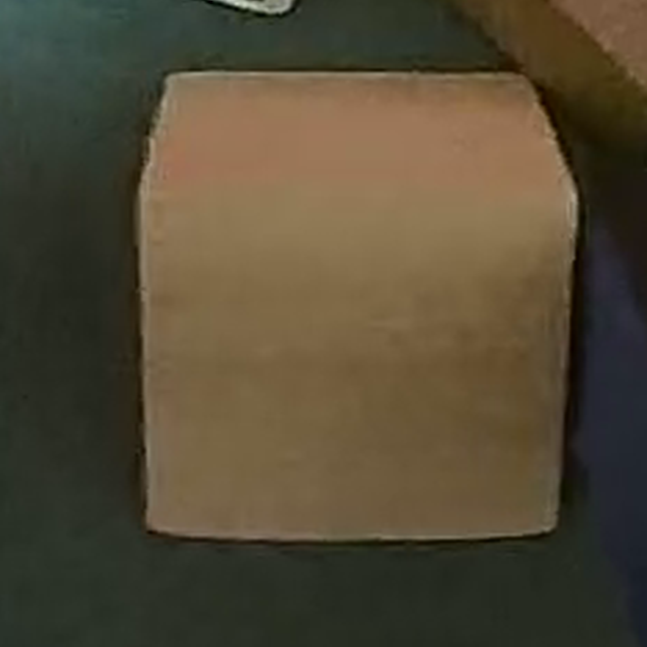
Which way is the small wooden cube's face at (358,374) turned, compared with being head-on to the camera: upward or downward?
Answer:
down
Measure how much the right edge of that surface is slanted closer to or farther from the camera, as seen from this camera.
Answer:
closer by 2 deg
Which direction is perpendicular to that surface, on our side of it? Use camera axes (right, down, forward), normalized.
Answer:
[-0.05, 0.46, -0.89]
